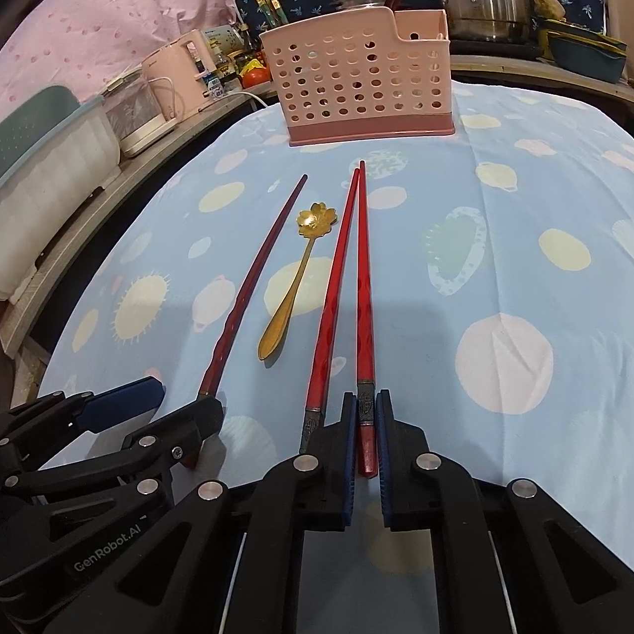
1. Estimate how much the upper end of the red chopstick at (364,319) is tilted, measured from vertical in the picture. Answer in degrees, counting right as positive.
-1
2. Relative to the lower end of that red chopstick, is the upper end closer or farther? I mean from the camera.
Farther.
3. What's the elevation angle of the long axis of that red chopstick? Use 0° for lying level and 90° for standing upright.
2°.
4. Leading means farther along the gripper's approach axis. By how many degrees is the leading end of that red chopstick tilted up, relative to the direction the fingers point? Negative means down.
40
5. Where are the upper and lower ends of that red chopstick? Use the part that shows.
(362,160) and (367,477)
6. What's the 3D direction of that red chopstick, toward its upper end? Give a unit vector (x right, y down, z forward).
(0.08, -0.80, 0.60)
